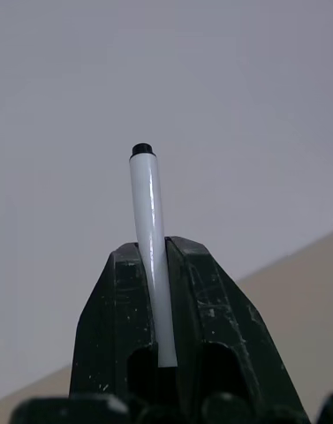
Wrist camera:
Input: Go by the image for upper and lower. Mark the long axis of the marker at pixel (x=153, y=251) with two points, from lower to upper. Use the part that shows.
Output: (x=168, y=367) and (x=139, y=143)
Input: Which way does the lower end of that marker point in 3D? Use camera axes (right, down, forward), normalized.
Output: (0.14, 0.87, -0.48)
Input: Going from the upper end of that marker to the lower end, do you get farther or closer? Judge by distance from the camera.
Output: Closer.
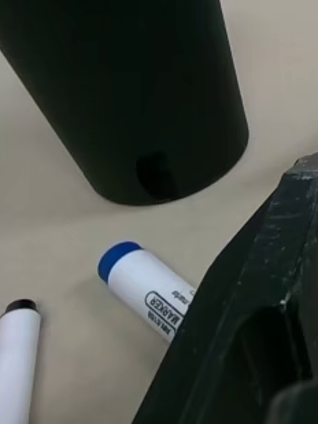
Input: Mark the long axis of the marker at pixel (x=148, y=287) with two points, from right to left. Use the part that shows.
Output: (x=187, y=323) and (x=109, y=250)
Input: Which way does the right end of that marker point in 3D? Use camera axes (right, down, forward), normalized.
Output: (0.54, 0.47, -0.70)
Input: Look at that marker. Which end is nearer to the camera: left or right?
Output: The right end.
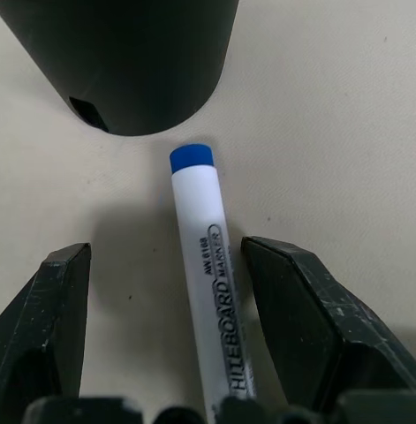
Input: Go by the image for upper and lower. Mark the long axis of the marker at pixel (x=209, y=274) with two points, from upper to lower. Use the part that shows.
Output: (x=189, y=144) and (x=231, y=422)
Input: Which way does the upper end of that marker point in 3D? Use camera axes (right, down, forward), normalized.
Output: (-0.15, -0.95, 0.29)
